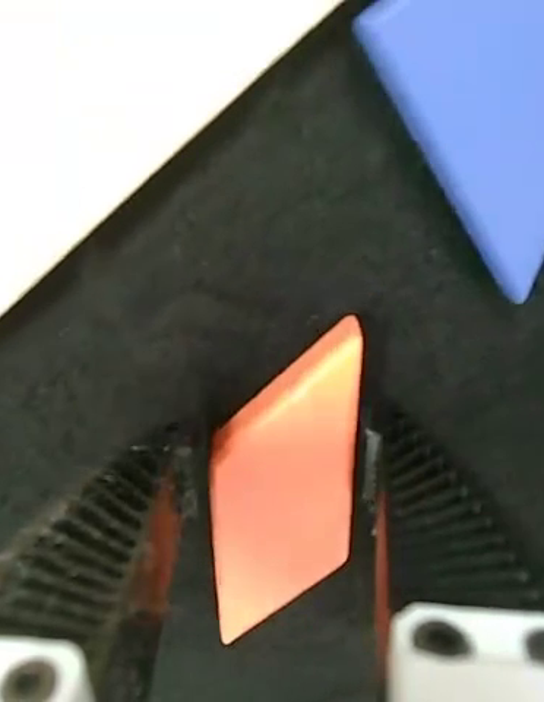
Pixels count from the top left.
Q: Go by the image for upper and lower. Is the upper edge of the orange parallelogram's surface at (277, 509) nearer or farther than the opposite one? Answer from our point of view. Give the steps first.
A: Normal (right, down, forward): [0.09, 0.51, -0.86]
Result: Nearer
